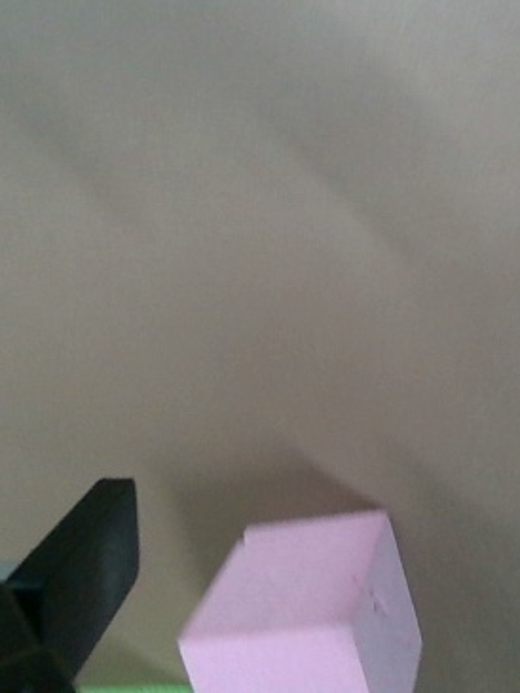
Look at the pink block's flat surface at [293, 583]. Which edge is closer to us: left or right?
right
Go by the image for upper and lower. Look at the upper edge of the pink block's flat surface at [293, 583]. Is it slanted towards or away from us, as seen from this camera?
away
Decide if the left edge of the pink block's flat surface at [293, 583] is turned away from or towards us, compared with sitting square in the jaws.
away
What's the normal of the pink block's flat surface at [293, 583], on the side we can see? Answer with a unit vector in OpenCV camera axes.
x=-0.28, y=-0.92, z=-0.26
